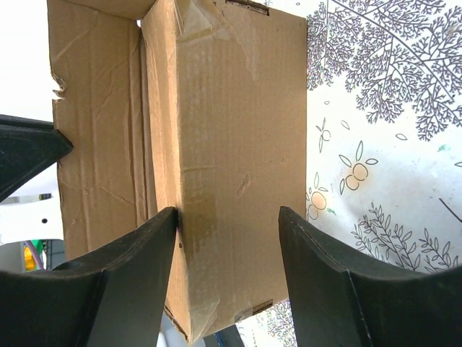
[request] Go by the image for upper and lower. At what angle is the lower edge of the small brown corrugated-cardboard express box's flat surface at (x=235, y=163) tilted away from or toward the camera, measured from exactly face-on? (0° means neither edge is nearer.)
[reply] away by 5 degrees
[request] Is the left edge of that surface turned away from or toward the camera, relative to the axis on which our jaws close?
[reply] toward
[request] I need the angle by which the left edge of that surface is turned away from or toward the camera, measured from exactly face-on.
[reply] toward by 36 degrees
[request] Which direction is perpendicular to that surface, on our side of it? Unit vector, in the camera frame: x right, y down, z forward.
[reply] (0.57, 0.10, -0.82)
